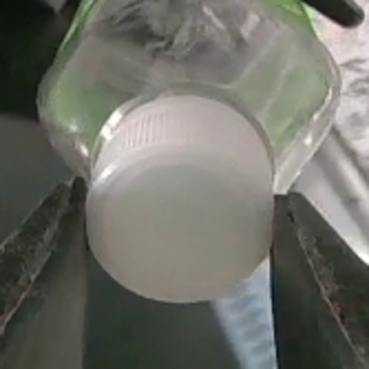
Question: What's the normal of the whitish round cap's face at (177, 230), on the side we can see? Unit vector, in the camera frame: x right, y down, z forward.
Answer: [0.02, 0.47, -0.88]

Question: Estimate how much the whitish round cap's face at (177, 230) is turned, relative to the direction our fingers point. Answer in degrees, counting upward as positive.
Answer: 28

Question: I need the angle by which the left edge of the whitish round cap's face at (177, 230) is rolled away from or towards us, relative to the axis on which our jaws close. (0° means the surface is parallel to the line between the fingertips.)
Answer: Towards by 2 degrees.

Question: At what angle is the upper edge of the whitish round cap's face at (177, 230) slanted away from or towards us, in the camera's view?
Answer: Towards by 31 degrees.

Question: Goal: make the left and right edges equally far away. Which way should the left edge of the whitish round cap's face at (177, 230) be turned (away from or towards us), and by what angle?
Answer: Turn it away from us by 1 degree.

